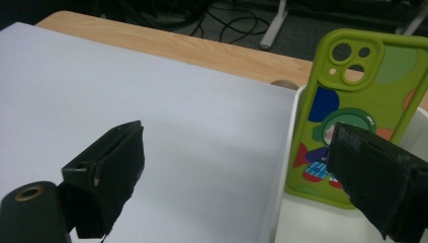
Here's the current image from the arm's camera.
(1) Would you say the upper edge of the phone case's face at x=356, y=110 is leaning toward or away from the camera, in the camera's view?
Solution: Toward
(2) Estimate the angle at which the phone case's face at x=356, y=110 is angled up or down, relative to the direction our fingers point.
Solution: 7° down
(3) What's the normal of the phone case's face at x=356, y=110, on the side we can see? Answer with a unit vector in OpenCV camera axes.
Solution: [-0.24, 0.41, -0.88]
